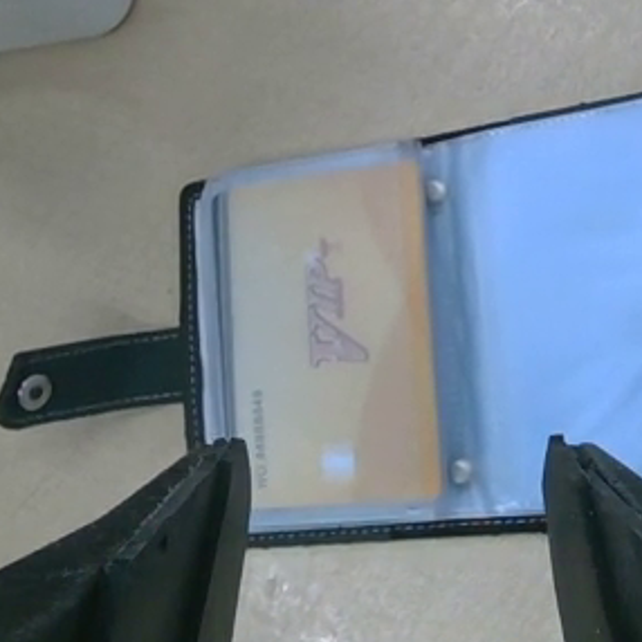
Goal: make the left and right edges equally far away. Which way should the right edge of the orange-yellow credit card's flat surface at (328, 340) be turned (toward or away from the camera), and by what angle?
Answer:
turn it away from the camera by 22°
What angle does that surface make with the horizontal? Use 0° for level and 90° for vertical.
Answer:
2°
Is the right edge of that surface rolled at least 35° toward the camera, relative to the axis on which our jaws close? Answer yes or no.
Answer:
no
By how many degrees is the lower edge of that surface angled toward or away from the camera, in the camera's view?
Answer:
toward by 4°
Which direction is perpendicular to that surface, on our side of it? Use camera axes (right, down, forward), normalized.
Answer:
x=-0.39, y=-0.09, z=-0.92
